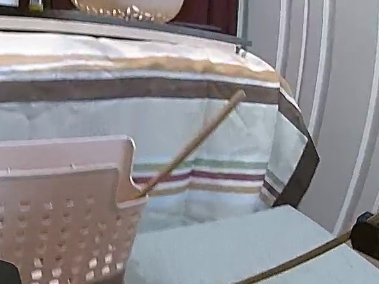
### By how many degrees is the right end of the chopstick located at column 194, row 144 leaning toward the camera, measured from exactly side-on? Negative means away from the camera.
4

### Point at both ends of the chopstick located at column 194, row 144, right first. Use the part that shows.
column 244, row 92 and column 141, row 194

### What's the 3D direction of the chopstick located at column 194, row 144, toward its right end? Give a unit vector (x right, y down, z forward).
(0.73, -0.68, -0.07)

